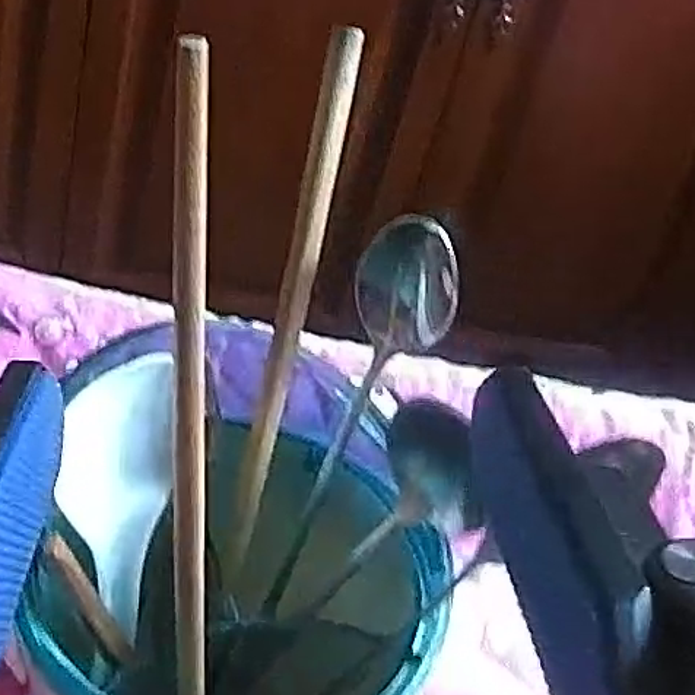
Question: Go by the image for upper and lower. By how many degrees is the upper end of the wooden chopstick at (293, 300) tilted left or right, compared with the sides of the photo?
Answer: Right by 13°.

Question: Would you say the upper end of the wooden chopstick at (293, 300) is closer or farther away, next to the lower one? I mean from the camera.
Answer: Closer.

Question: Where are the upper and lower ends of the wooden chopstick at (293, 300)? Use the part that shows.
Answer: (352, 27) and (231, 571)

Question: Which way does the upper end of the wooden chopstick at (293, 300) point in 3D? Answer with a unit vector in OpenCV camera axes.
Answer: x=0.22, y=-0.94, z=-0.27

